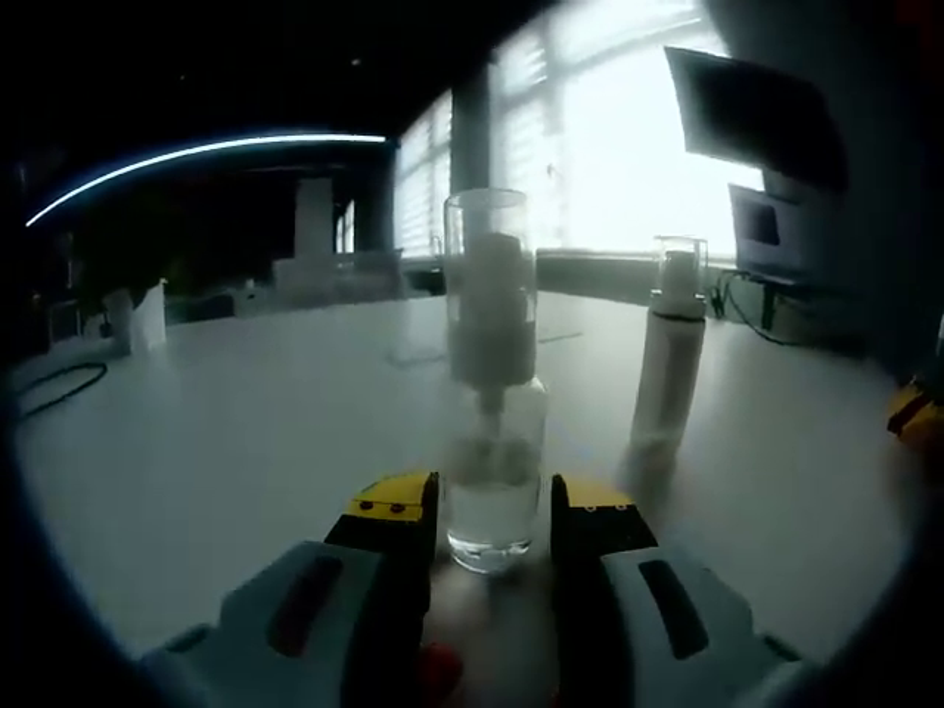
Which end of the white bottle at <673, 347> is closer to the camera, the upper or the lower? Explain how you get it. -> Ends: upper <681, 237>; lower <649, 455>
Axis, lower to upper (right, down, forward): x=0.02, y=-0.97, z=-0.26
Result: Upper.
